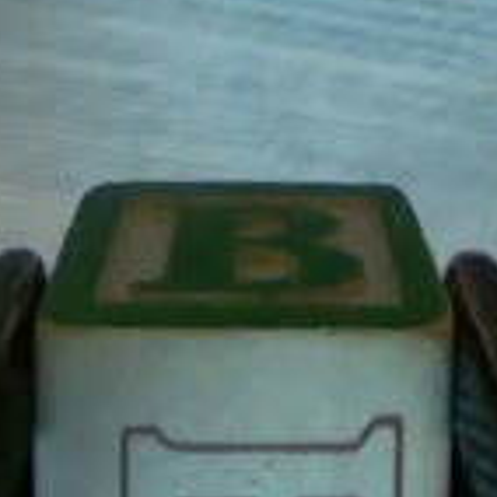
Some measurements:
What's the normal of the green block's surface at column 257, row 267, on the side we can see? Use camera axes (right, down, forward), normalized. x=0.01, y=-0.89, z=-0.45
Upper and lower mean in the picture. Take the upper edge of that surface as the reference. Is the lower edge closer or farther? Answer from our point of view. closer
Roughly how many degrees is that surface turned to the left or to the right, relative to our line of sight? right by 2 deg
